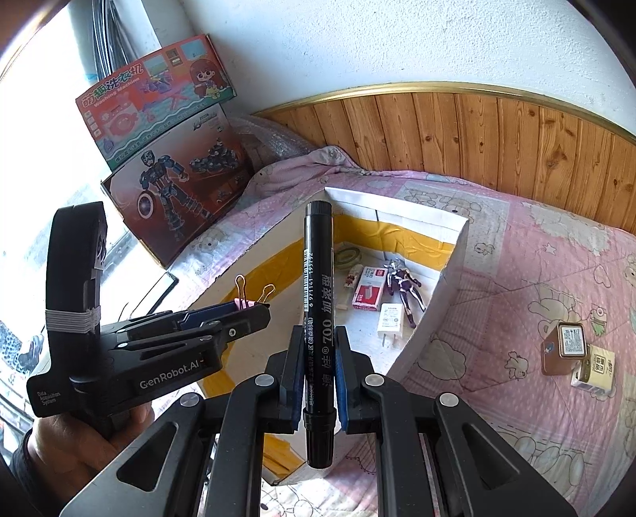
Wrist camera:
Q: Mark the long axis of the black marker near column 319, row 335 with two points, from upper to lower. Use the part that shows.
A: column 317, row 200 and column 321, row 468
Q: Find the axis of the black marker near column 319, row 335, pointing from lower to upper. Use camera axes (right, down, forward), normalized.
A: [-0.01, -0.97, 0.22]
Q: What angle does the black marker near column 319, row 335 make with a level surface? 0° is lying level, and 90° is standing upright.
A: 32°
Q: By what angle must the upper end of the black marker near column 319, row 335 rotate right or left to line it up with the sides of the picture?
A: turn it 1° right
